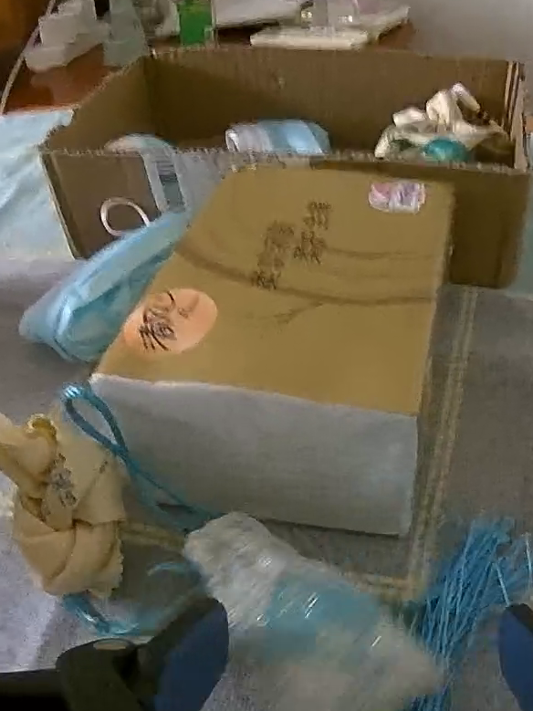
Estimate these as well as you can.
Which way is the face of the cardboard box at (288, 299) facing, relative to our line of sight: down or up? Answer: Up
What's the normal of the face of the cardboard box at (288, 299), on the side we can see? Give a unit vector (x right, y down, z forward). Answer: [-0.10, -0.73, -0.68]
